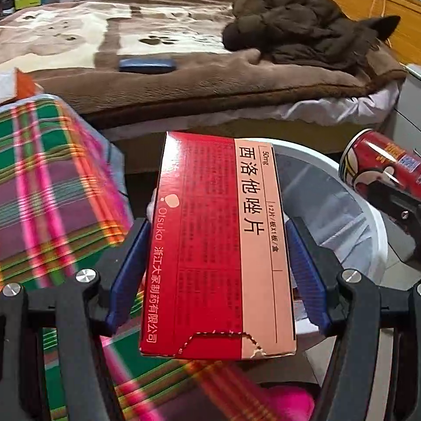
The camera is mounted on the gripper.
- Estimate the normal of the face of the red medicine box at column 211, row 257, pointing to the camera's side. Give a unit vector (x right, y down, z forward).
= x=0.10, y=-0.47, z=-0.88
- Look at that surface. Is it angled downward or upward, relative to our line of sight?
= Up
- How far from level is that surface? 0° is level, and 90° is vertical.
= 9 deg
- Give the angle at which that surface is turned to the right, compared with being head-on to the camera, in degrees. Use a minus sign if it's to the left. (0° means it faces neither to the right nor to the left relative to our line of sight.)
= 6
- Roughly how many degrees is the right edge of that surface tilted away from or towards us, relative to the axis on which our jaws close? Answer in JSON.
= {"direction": "away", "degrees": 6}
